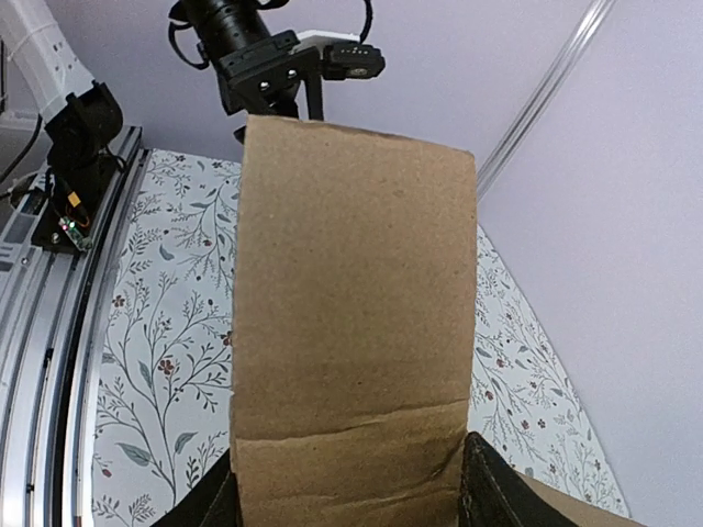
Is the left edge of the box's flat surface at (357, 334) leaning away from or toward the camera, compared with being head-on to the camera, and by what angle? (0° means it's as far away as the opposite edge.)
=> 18° toward the camera
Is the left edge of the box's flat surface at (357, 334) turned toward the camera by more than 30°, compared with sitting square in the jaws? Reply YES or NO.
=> NO
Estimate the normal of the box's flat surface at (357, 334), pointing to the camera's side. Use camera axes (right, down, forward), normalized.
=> x=0.29, y=-0.04, z=-0.96
